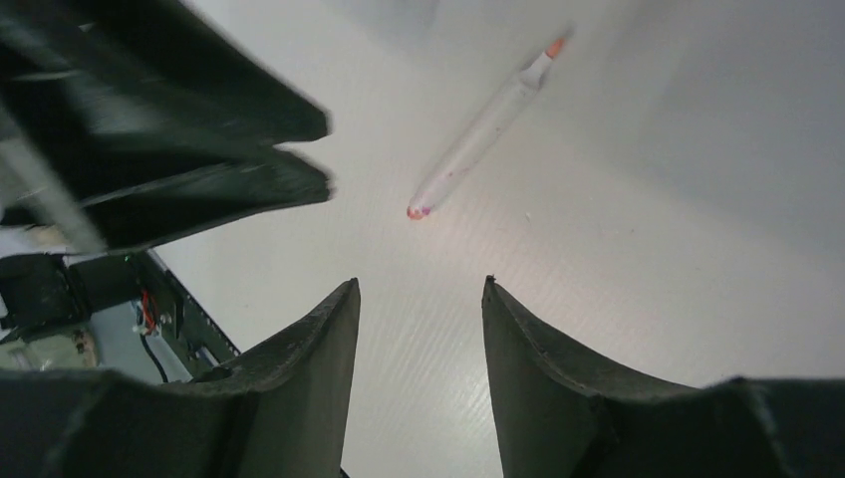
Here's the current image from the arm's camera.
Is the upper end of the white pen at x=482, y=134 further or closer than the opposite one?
closer
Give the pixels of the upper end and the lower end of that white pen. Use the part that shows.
x=563, y=37 and x=410, y=219
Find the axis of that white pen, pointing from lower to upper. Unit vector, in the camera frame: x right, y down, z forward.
[0.52, -0.57, -0.63]
